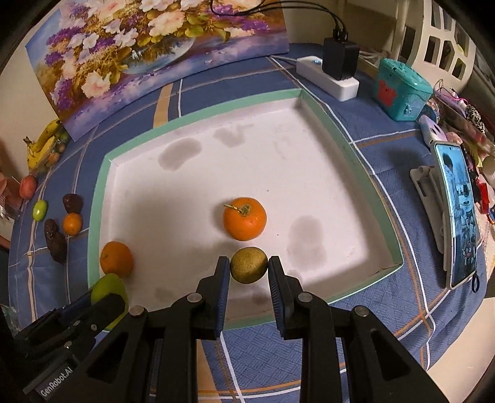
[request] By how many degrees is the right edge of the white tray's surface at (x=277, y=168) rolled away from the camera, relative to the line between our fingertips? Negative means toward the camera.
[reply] -8
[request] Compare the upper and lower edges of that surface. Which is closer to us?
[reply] Lower
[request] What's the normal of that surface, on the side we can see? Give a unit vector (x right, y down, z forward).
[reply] (-0.14, -0.43, -0.89)
